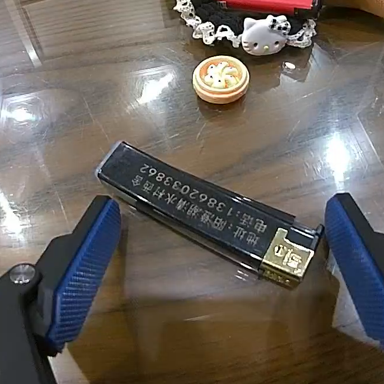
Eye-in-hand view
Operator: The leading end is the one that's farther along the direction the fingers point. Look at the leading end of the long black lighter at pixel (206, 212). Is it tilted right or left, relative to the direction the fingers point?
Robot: Left
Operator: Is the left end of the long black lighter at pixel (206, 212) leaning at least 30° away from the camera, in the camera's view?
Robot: No
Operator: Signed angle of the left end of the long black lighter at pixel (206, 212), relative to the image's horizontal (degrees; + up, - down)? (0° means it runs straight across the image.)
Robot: 27
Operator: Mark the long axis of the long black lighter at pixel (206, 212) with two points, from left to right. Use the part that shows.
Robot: (102, 156) and (312, 262)
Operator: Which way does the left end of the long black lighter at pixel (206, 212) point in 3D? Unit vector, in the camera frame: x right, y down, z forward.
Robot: [-0.86, -0.44, 0.27]
